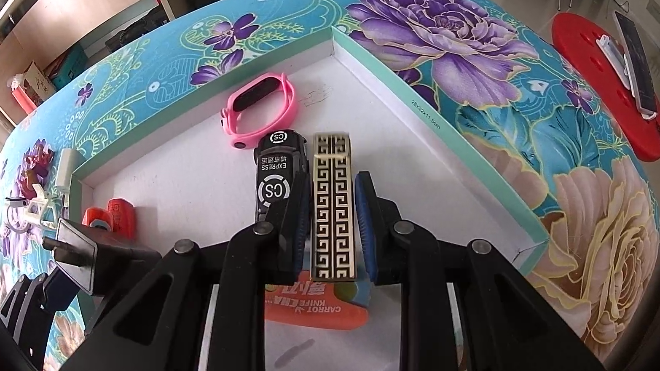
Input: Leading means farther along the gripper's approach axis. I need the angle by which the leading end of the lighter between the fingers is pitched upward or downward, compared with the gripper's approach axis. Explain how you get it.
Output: Ends: upper <332, 132>; lower <333, 282>
Axis, lower to upper (right, down, forward): (0.00, -0.92, 0.40)
Fingers: (0.00, -0.51, 0.86)
Result: 36° up
